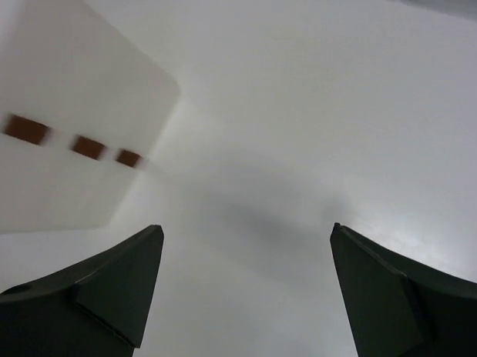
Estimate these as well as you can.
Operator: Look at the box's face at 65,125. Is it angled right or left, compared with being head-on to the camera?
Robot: Right.
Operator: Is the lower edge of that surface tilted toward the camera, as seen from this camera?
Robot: No.
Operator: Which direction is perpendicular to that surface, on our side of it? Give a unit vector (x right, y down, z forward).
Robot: [0.80, 0.50, -0.33]
